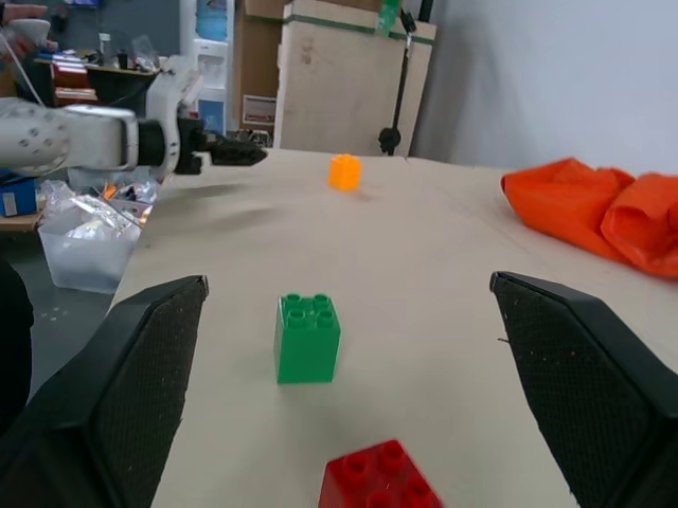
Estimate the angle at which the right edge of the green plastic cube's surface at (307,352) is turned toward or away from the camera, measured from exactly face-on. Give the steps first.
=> Normal (right, down, forward): [0.20, 0.44, -0.88]
Result: away from the camera by 10°
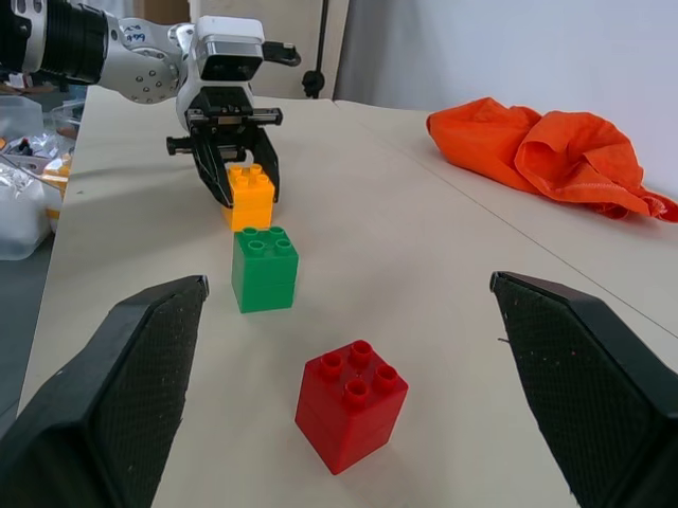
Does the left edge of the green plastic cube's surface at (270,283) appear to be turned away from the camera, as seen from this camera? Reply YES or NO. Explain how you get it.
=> Normal (right, down, forward): [0.37, 0.51, -0.78]
Result: NO
